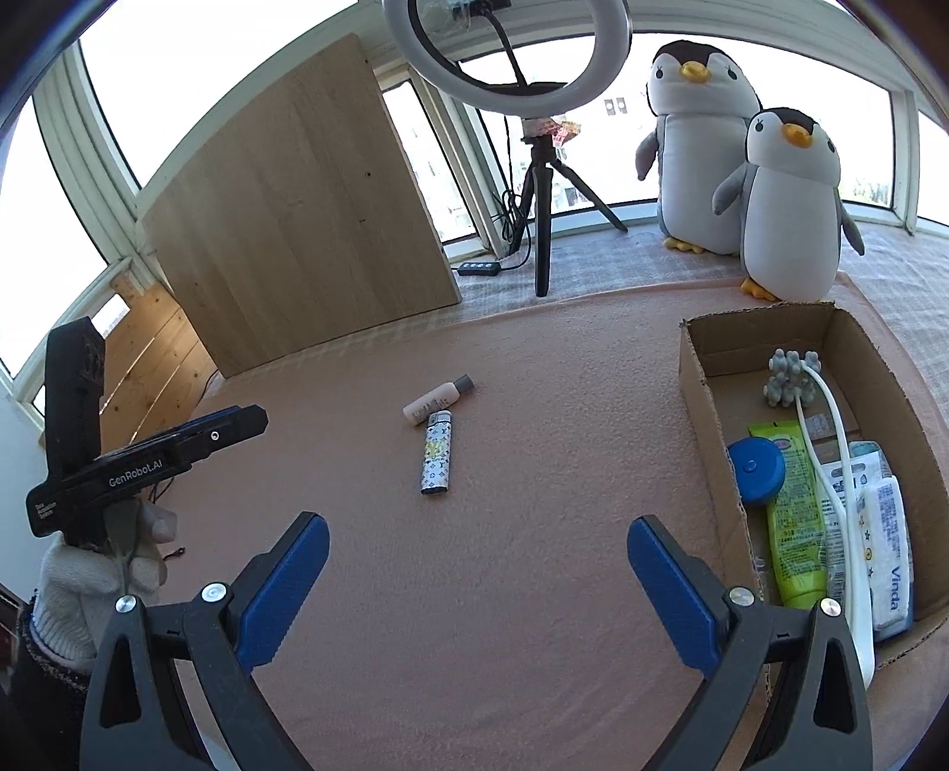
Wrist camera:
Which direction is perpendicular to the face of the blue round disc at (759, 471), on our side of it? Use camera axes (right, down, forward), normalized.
x=-0.61, y=-0.68, z=-0.41
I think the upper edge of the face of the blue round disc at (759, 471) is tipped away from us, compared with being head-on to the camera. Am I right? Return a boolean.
true
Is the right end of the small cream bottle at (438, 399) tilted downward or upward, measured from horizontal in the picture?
up
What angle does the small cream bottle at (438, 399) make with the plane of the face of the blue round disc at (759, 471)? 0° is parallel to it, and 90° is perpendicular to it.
15 degrees
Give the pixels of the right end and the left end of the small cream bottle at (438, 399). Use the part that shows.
(471, 380) and (405, 418)
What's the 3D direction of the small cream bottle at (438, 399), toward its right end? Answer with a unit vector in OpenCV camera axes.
x=0.86, y=-0.49, z=0.14
